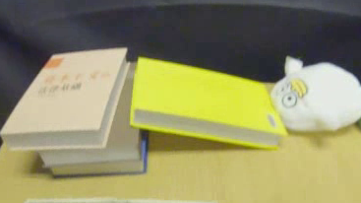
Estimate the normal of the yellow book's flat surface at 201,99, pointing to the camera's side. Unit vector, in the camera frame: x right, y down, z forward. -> (0.29, -0.77, -0.57)
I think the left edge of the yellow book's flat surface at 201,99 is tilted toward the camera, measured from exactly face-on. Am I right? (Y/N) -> Y
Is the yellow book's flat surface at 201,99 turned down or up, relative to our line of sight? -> Up.
